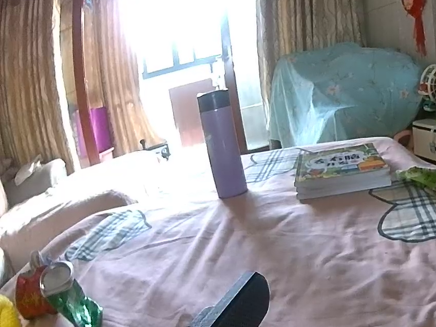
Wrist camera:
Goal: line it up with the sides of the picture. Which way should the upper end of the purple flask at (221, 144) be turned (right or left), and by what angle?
turn it right by 10 degrees
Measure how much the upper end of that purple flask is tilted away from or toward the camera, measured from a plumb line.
away by 4 degrees
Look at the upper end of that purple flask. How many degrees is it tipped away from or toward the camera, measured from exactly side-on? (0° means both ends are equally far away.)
toward by 6 degrees
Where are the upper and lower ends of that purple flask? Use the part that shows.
(213, 90) and (233, 197)
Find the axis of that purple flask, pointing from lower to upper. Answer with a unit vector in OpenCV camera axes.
(-0.22, -0.96, -0.15)
